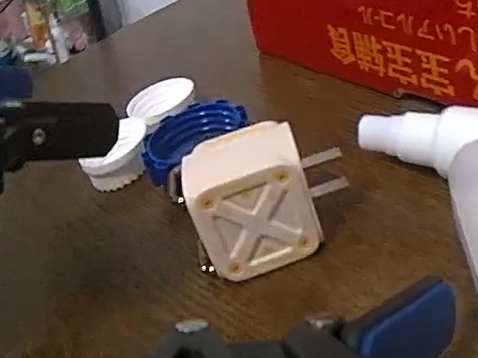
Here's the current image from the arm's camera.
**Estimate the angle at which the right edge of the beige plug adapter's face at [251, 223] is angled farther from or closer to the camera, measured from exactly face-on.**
Farther from the camera by 7 deg

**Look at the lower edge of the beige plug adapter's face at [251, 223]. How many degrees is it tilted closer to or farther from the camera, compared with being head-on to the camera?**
Farther from the camera by 33 deg

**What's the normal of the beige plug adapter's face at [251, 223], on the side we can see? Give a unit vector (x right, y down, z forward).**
x=0.07, y=0.49, z=-0.87

